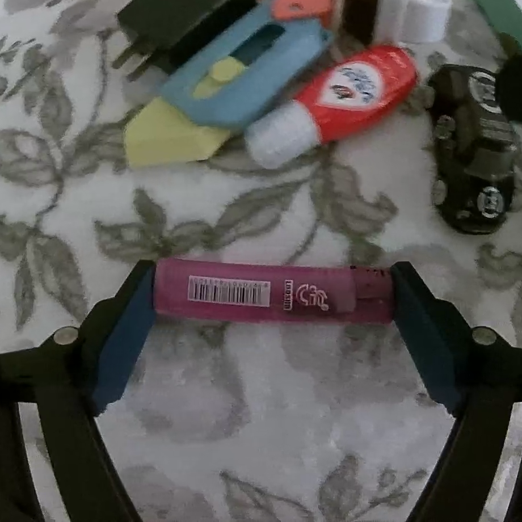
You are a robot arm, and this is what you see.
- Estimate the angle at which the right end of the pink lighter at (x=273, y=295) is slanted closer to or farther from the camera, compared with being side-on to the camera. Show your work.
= Ends: right (x=393, y=293); left (x=153, y=287)
Axis, left to right (right, down, forward): x=1.00, y=0.03, z=-0.04
Result: 0°
